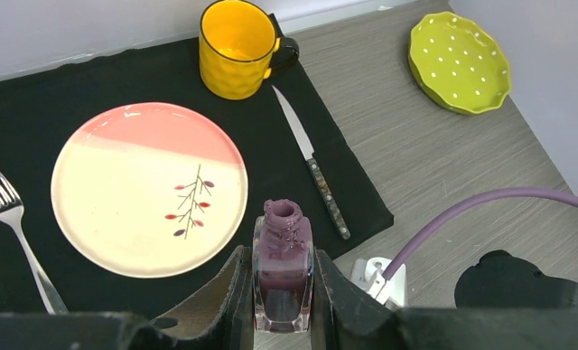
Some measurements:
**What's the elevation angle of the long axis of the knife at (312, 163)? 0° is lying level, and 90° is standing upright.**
4 degrees

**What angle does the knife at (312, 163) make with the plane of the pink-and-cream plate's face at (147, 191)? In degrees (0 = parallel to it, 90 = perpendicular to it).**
4 degrees

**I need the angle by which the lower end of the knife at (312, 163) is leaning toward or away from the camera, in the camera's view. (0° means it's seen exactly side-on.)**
toward the camera by 21 degrees

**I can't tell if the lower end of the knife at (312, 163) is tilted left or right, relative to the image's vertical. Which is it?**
right

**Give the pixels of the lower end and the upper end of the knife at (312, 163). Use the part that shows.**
(346, 239) and (277, 83)

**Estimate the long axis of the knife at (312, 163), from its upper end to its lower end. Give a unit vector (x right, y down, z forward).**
[0.37, 0.87, -0.34]

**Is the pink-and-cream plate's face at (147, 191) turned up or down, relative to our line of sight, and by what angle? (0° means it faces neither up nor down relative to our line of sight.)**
up by 19 degrees

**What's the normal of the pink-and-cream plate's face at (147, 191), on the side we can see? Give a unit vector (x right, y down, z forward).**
[0.26, -0.37, -0.89]

